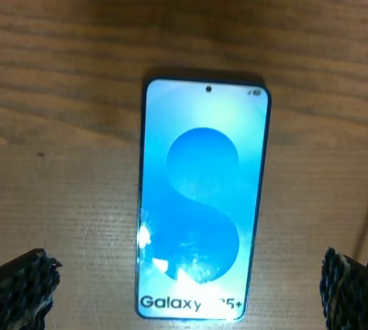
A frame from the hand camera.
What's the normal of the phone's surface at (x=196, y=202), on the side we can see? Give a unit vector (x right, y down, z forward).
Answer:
x=0.03, y=0.19, z=-0.98
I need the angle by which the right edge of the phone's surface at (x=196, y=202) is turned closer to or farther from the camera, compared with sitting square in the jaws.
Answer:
farther by 3°
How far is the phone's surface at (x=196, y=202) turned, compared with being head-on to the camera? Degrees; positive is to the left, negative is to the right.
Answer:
-4
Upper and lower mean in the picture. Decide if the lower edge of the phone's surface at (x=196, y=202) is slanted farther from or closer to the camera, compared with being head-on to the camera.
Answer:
farther
